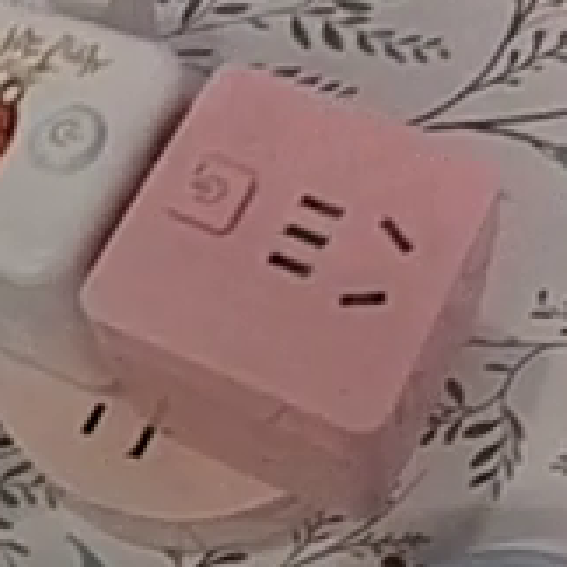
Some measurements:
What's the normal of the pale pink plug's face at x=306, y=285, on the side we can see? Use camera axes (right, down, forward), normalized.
x=-0.05, y=-0.42, z=-0.91

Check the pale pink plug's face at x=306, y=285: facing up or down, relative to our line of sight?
Up.

